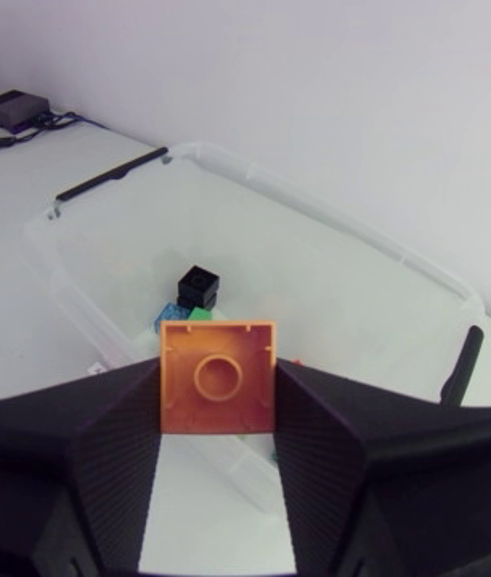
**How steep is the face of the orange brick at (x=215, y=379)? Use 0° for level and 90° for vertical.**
31 degrees

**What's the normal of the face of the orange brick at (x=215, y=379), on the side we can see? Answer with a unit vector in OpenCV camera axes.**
x=0.07, y=-0.18, z=-0.98

